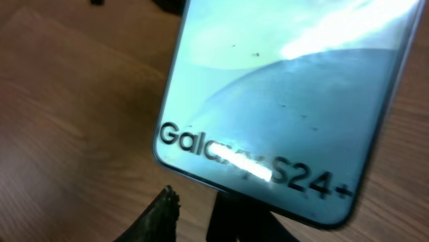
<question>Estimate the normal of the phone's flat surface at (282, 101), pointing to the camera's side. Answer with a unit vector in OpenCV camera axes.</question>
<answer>[-0.32, -0.06, -0.95]</answer>
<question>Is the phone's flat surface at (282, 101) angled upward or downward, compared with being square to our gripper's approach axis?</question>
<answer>up</answer>
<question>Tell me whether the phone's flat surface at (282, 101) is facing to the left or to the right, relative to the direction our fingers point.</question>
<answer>left</answer>
